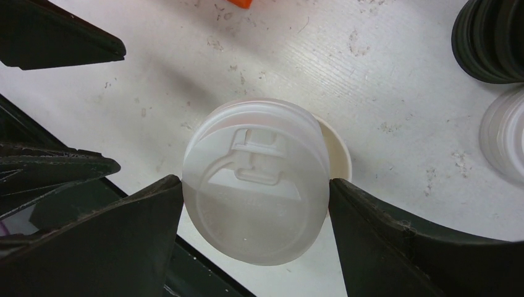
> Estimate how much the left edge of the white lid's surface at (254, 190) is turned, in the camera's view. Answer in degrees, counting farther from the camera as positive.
8
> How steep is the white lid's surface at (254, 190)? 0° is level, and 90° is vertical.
10 degrees
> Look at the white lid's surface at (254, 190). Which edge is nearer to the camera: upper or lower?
the upper edge
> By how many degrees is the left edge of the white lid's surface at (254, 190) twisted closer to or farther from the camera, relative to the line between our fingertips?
7 degrees farther from the camera
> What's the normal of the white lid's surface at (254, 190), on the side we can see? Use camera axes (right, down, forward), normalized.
(-0.11, 0.29, -0.95)
